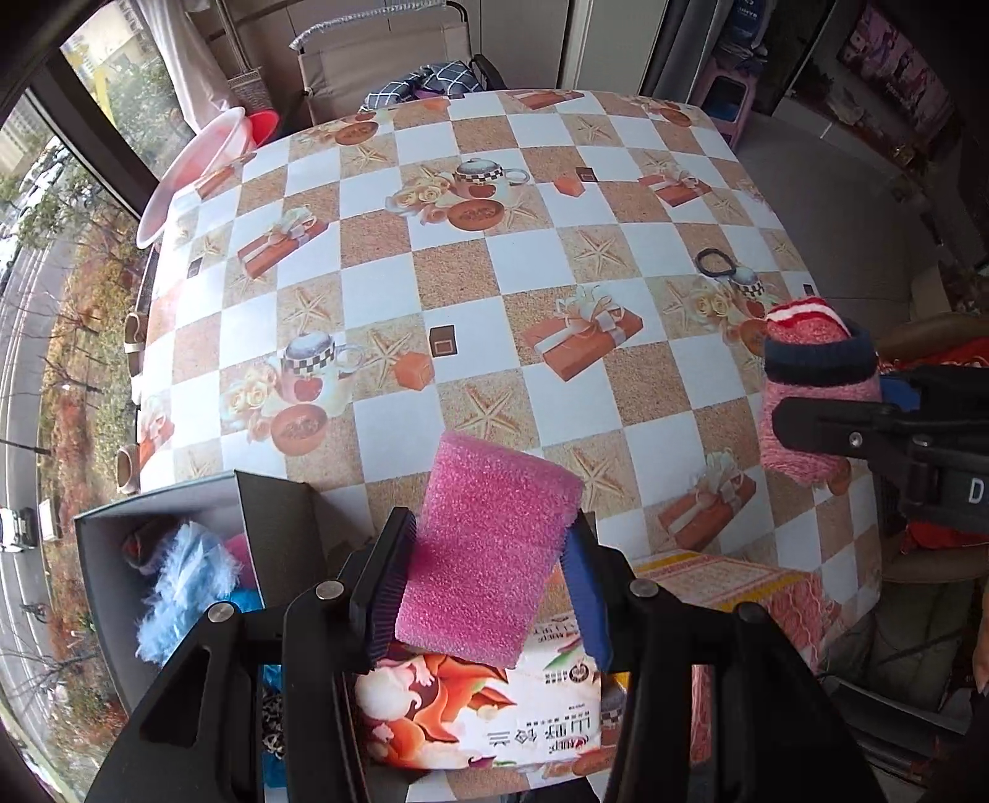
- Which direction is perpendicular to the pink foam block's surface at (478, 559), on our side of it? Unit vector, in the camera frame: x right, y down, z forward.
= (-0.01, -0.09, -1.00)
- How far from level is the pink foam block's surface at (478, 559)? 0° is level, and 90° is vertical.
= 9°.
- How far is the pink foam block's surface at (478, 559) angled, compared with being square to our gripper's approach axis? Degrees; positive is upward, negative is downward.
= 18
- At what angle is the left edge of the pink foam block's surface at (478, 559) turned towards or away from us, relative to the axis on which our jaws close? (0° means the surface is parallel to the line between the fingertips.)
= Away by 3°.
